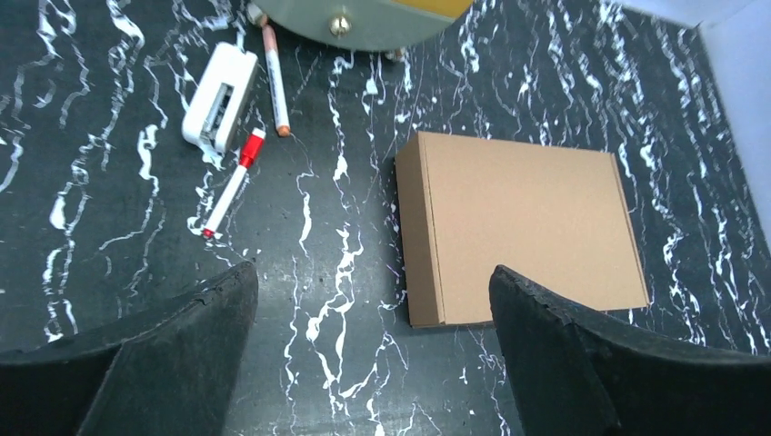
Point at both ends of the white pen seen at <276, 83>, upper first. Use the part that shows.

<267, 24> and <284, 136>

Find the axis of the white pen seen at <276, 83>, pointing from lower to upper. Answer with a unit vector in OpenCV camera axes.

(-0.19, -0.96, 0.21)

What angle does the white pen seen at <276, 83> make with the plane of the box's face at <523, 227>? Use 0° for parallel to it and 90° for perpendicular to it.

0°.

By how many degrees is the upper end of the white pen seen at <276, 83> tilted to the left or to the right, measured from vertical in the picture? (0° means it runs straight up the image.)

8° to the left.

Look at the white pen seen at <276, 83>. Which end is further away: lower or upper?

The upper end.

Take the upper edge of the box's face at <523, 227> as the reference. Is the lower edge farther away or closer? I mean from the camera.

Closer.

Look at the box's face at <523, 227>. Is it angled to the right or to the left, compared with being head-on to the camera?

To the right.

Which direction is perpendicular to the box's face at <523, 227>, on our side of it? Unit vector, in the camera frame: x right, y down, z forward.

(0.36, -0.27, -0.89)

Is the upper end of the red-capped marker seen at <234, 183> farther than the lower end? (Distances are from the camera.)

Yes.

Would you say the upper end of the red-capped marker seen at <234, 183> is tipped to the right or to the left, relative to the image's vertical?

To the right.

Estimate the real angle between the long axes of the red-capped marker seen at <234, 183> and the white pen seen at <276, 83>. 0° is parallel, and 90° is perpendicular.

31°.

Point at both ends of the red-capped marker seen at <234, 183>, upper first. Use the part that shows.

<261, 130> and <205, 237>

